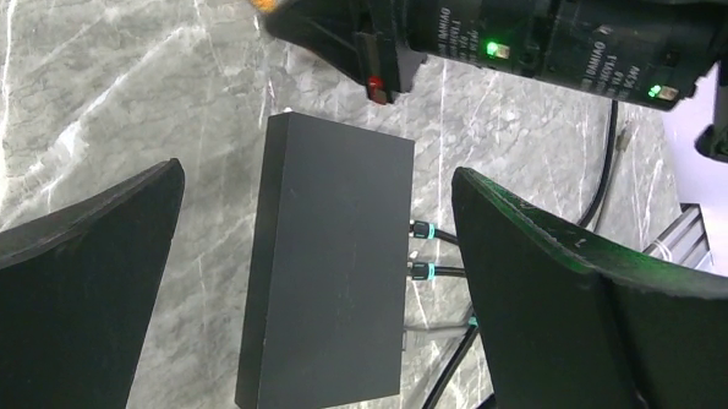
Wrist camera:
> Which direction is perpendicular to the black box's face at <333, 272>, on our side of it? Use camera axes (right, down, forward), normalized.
(0.64, 0.03, -0.76)
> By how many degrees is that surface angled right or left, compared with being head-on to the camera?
37 deg right
